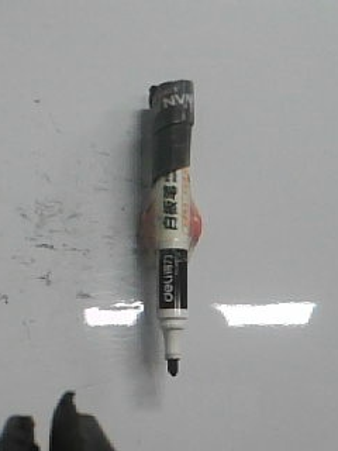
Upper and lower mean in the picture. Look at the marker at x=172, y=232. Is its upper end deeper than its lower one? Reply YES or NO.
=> YES
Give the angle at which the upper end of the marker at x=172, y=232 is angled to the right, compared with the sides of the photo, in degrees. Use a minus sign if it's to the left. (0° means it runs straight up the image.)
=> -1
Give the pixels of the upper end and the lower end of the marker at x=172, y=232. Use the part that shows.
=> x=171, y=82 and x=174, y=375
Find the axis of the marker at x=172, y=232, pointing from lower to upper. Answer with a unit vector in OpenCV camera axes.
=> [-0.02, -0.98, 0.19]
